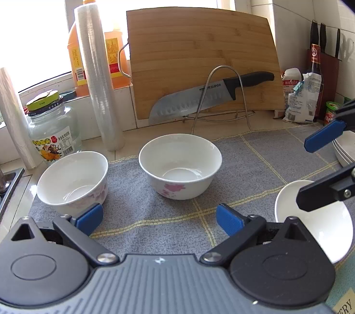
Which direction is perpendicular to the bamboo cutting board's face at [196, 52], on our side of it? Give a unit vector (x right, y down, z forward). x=0.15, y=0.21, z=-0.97
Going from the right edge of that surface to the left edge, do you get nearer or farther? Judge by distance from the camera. Nearer
